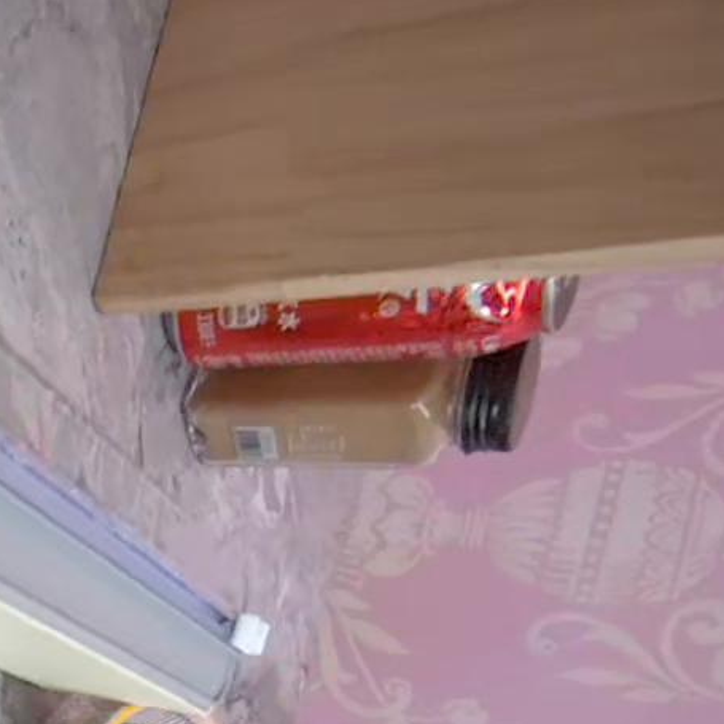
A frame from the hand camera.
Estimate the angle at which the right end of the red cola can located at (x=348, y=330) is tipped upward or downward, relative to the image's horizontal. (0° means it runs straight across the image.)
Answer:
4 degrees up
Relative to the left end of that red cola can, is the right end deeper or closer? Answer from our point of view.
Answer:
closer
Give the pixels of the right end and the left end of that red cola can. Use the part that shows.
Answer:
(x=571, y=314) and (x=162, y=344)
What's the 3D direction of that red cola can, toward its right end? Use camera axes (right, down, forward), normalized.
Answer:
(0.97, 0.04, -0.24)
